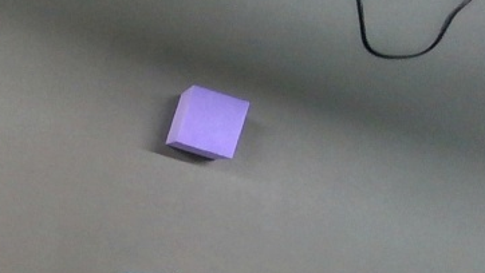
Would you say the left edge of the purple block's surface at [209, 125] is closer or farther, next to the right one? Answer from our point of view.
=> Closer
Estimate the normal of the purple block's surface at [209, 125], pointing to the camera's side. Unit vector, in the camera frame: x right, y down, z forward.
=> [0.25, -0.08, -0.96]
